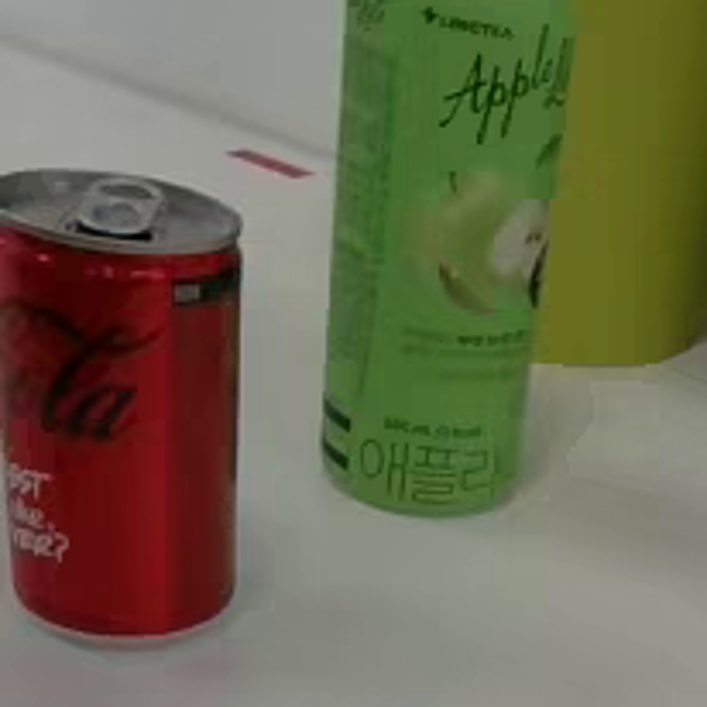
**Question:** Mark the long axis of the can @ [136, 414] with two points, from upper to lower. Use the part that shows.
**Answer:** [142, 178] and [131, 639]

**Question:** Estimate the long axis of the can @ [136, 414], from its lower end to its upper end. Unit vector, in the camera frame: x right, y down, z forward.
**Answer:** x=0.13, y=-0.92, z=-0.38

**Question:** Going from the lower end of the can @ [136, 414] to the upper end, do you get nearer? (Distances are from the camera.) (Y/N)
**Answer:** Y

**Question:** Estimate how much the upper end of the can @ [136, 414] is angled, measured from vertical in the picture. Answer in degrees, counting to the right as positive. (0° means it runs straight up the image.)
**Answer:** 1

